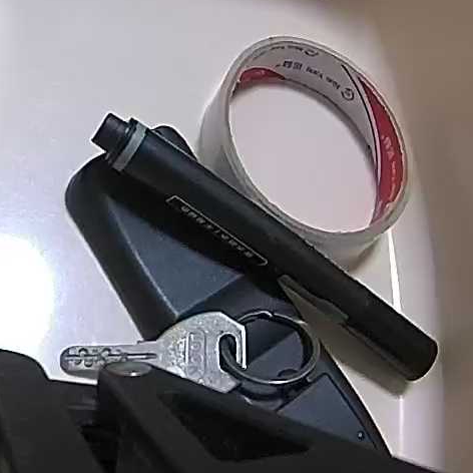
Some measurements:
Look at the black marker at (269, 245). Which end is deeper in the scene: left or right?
Right.
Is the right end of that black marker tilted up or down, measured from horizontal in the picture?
Down.
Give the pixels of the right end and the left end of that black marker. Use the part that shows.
(431, 366) and (99, 127)
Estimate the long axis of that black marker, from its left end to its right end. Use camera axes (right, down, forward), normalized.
x=0.81, y=0.55, z=0.21
